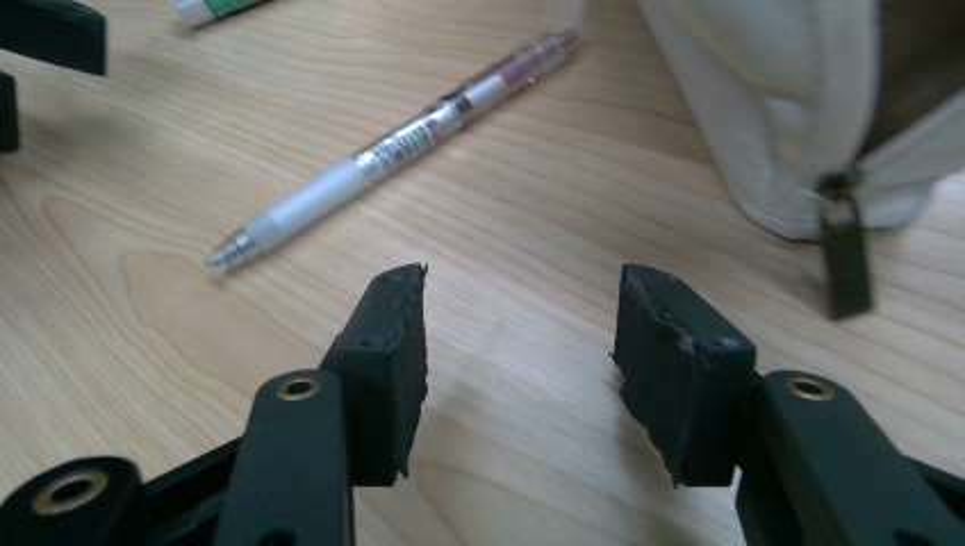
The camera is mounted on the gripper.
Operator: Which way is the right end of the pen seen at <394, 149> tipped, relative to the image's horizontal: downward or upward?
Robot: upward
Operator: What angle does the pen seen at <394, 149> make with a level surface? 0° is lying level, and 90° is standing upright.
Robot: 1°
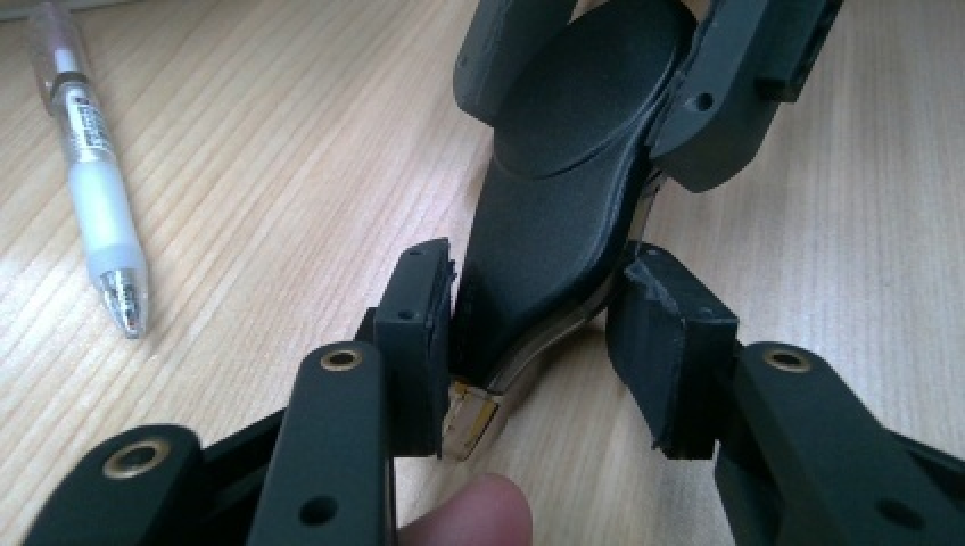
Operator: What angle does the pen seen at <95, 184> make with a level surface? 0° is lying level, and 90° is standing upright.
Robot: 1°
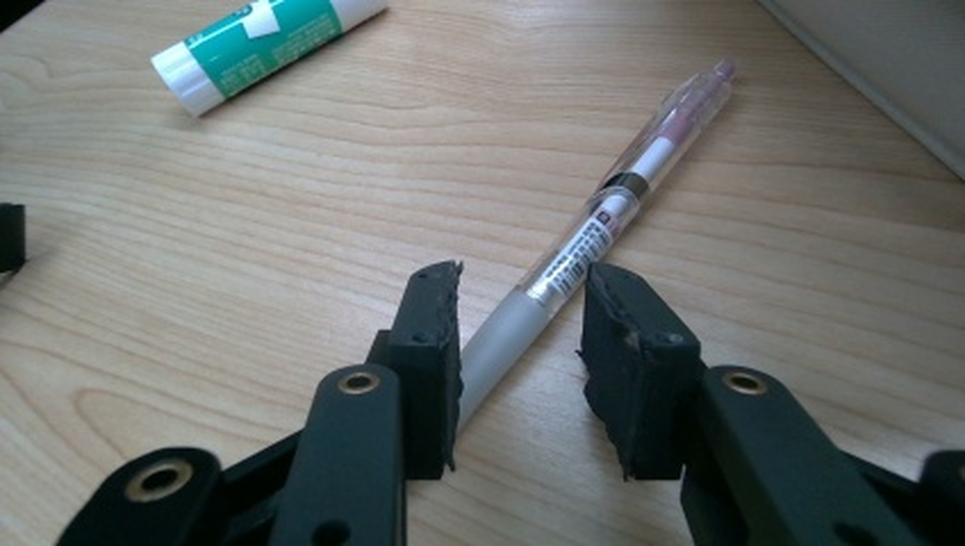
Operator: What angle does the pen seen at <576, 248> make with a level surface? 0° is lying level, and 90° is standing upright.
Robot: 1°
